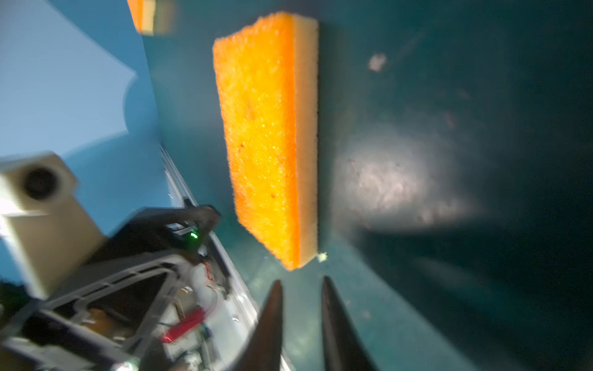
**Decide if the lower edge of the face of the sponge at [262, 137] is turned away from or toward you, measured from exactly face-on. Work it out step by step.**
Normal (right, down, forward): (-0.75, 0.30, -0.60)
Result: away from me

